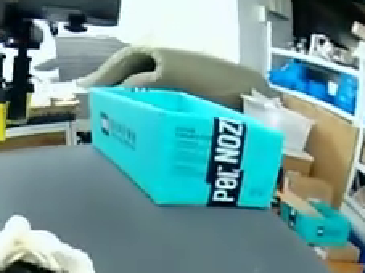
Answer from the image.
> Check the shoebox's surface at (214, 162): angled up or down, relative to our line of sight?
Down
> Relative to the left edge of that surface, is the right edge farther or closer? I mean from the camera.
Farther
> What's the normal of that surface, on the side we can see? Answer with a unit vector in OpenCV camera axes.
(0.47, 0.25, -0.85)
